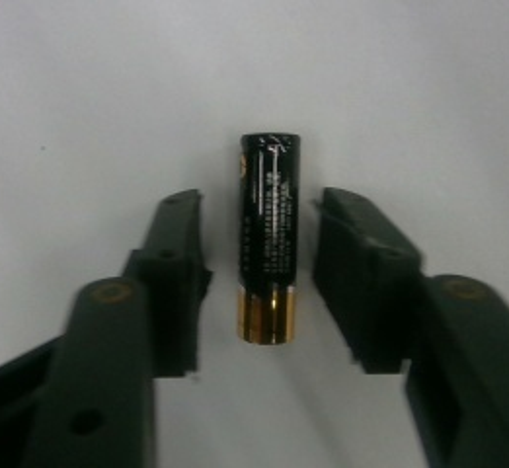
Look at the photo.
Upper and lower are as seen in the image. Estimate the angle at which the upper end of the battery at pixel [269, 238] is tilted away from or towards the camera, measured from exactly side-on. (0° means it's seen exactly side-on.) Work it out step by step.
Ends: upper [271, 133]; lower [267, 344]
Axis, lower to upper (right, down, forward): (0.01, -0.99, -0.14)
Result: 9 degrees towards

